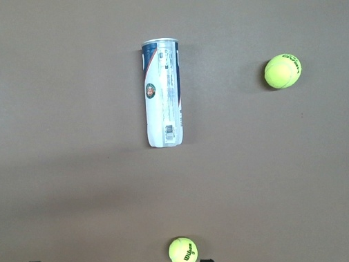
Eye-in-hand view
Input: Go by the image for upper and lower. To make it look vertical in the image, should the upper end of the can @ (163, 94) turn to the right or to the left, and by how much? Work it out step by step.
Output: Ends: upper (160, 38); lower (166, 146)
Result: Turn it right by 3 degrees.
